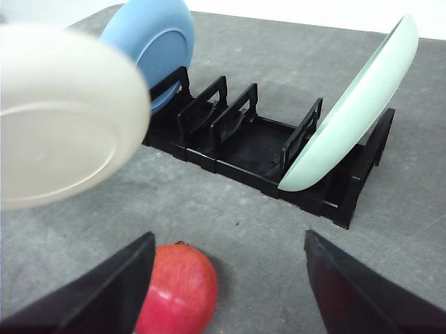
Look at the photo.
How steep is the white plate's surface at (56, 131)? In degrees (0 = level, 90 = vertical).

90°

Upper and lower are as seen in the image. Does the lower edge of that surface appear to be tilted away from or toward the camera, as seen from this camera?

Away

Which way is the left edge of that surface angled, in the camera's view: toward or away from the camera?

Toward

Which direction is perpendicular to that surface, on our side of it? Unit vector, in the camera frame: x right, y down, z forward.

(0.57, 0.53, -0.62)

